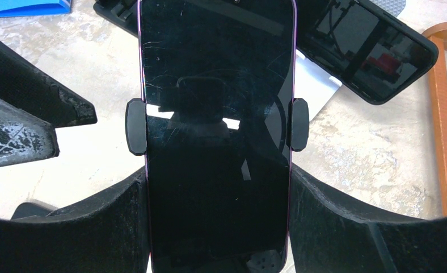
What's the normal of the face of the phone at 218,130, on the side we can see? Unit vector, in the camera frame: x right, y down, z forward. (0.13, 0.11, -0.99)
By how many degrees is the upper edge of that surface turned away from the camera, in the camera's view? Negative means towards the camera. -5
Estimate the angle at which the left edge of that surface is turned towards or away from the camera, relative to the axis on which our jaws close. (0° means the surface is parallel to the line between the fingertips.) Towards by 7 deg.
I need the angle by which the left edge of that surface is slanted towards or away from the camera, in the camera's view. Towards by 6 deg.
